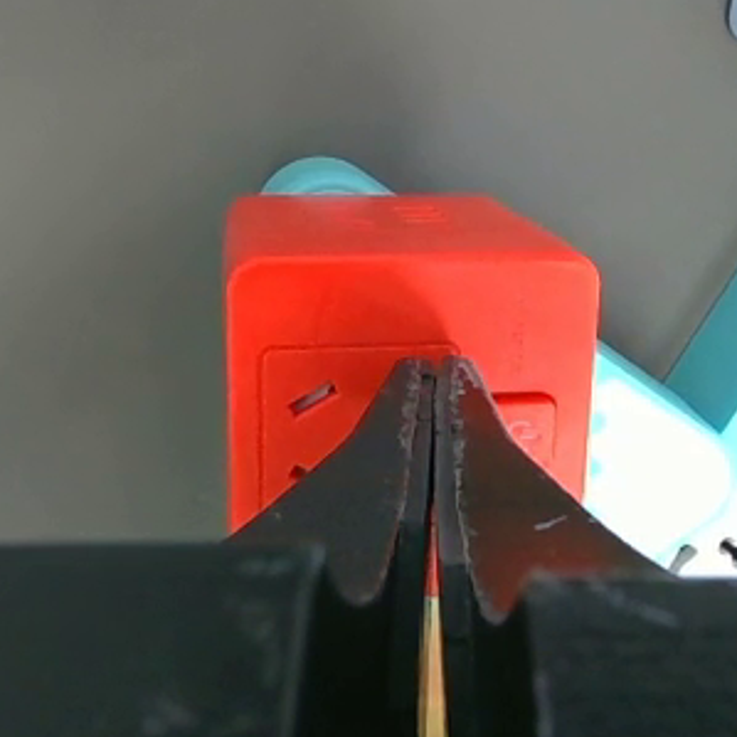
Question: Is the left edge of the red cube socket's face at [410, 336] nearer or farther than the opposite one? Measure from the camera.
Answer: Nearer

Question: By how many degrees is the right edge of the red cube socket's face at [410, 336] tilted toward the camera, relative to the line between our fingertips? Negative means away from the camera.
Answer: -13

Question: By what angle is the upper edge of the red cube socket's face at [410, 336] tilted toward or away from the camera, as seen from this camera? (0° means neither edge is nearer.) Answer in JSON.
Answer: {"direction": "toward", "degrees": 15}

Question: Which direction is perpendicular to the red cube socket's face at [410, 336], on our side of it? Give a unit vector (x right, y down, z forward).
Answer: [0.14, 0.28, -0.95]

